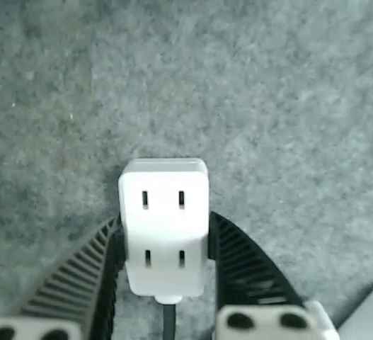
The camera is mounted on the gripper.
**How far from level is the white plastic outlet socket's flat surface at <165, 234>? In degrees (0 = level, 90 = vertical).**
9°

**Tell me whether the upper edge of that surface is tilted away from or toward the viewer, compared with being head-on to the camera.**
Toward

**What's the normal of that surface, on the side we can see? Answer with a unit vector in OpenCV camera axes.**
[-0.04, 0.32, -0.95]

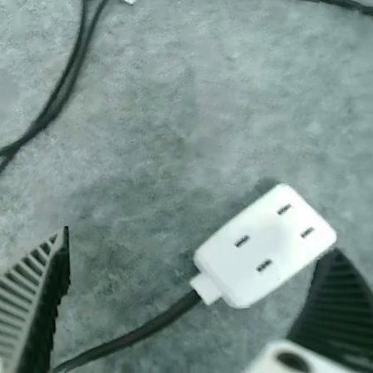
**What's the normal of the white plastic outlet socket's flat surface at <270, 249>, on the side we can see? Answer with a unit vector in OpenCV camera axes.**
[0.05, -0.30, -0.95]

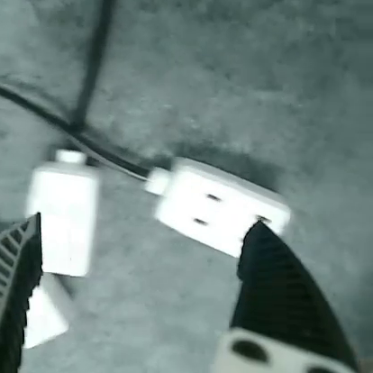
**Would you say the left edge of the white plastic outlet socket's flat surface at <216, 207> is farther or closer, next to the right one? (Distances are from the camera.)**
Closer

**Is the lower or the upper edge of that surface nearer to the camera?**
Upper

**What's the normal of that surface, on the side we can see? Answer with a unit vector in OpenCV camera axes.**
[0.07, 0.29, -0.95]

